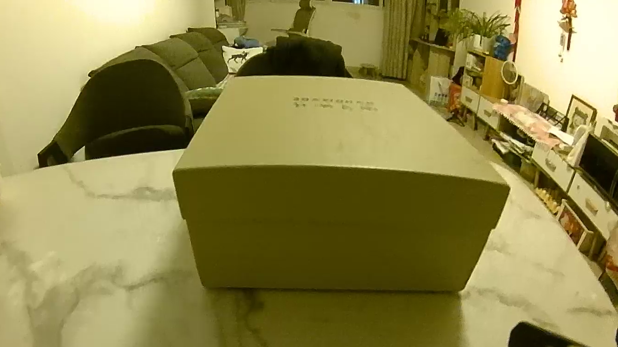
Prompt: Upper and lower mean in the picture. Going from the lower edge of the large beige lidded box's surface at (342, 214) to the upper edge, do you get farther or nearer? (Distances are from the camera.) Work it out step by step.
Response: Normal (right, down, forward): [0.05, 0.47, -0.88]
Result: nearer

